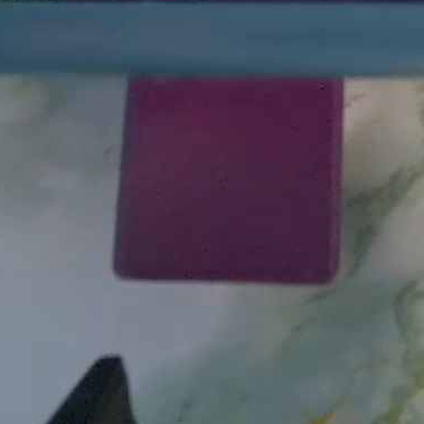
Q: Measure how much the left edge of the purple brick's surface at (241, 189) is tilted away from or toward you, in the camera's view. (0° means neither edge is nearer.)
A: 9 degrees away
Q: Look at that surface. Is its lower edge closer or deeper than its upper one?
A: Deeper
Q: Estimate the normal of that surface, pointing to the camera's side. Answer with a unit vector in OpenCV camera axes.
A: x=-0.18, y=0.21, z=-0.96
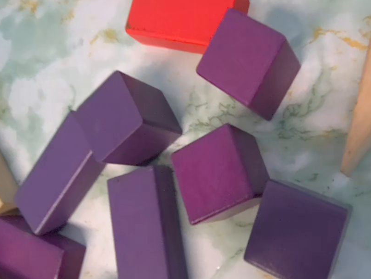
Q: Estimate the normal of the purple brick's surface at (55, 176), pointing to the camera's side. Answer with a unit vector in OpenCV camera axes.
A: x=-0.49, y=-0.16, z=-0.86
